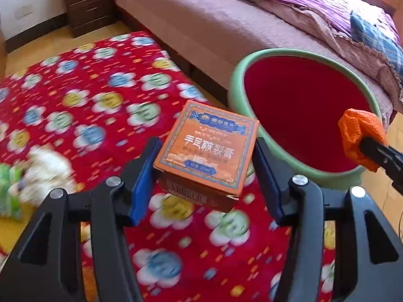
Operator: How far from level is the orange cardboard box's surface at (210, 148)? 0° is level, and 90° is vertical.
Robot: 0 degrees.
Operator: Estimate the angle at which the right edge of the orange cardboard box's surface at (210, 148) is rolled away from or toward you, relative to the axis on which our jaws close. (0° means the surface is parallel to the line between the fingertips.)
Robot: Away from me by 3 degrees.
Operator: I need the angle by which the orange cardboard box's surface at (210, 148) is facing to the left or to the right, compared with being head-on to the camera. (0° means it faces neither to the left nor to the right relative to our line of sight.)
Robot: To the right by 5 degrees.
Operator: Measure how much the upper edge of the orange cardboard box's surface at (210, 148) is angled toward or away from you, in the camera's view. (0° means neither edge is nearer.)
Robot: Away from me by 29 degrees.
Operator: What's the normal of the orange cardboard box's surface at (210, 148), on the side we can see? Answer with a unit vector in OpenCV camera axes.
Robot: x=0.04, y=-0.48, z=-0.88
